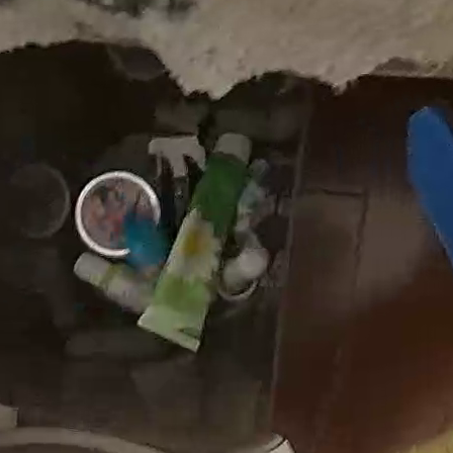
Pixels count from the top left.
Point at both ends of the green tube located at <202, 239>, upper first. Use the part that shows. <235, 133> and <166, 343>
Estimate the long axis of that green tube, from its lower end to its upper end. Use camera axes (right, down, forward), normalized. (0.28, -0.96, 0.09)
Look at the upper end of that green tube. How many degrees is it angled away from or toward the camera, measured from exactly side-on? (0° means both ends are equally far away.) 3° away
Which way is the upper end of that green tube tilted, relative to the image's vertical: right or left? Right
